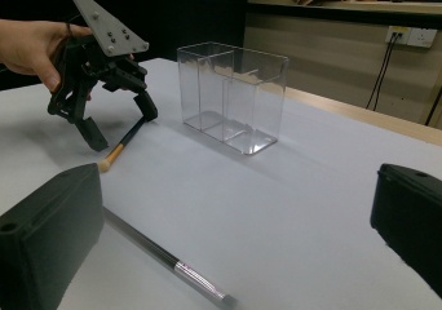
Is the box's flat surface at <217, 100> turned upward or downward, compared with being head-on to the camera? down
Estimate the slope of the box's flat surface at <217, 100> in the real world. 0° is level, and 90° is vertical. 89°
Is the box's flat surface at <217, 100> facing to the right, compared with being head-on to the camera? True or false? false
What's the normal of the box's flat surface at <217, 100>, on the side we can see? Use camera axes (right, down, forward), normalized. (-0.72, 0.37, -0.58)
